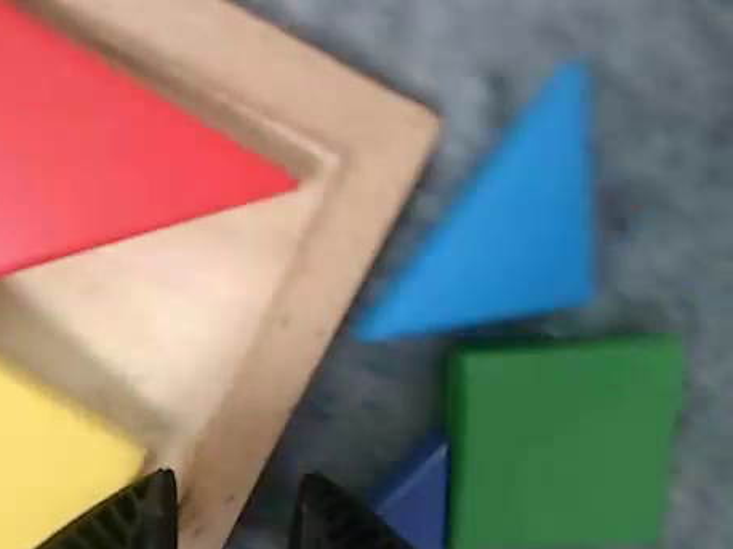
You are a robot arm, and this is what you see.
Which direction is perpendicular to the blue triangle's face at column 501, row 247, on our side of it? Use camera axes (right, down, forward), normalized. x=0.15, y=0.19, z=-0.97
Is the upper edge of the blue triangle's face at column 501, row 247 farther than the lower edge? No
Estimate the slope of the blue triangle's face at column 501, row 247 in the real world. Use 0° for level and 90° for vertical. 5°
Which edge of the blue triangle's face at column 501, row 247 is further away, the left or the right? Right
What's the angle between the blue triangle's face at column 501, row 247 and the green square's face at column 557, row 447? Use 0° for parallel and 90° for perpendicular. 4°
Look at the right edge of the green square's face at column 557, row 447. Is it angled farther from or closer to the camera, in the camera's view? Farther
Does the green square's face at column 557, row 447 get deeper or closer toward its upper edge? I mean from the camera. Closer
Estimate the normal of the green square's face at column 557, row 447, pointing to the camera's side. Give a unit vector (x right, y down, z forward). x=0.21, y=0.16, z=-0.96
